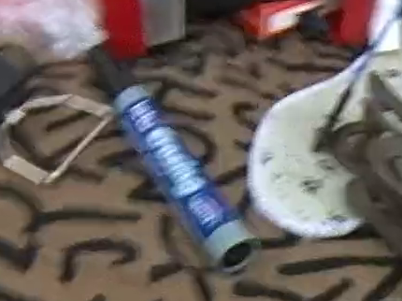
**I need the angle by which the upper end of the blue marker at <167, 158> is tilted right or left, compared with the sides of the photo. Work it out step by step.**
Ends: upper <95, 48>; lower <244, 266>
Result: 34 degrees left

